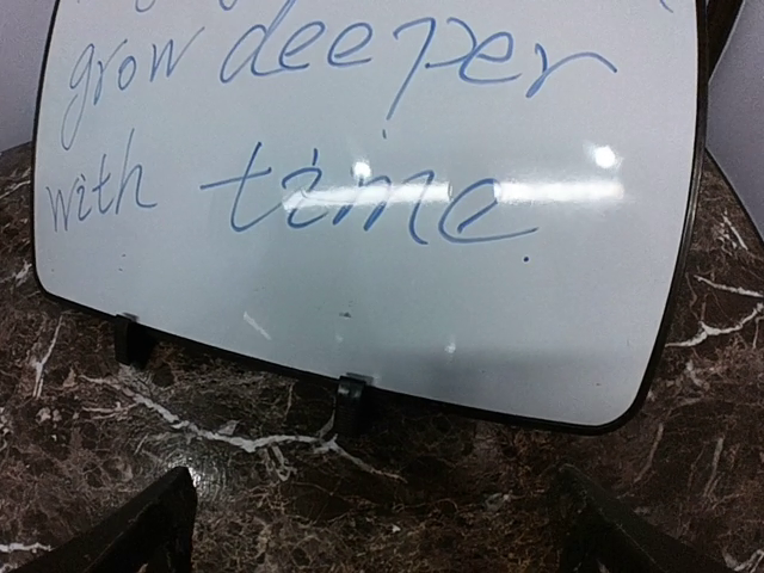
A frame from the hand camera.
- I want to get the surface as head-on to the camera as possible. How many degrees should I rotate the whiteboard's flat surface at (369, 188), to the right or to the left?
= turn it 14 degrees right
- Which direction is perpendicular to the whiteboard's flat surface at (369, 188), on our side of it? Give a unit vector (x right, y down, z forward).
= (-0.21, 0.21, -0.95)
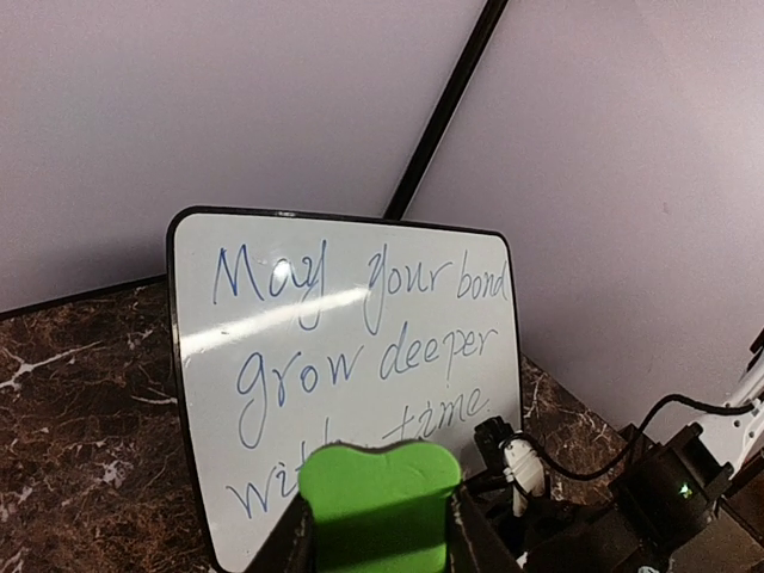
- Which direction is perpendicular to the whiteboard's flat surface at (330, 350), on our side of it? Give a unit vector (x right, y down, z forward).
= (0.63, -0.11, -0.77)
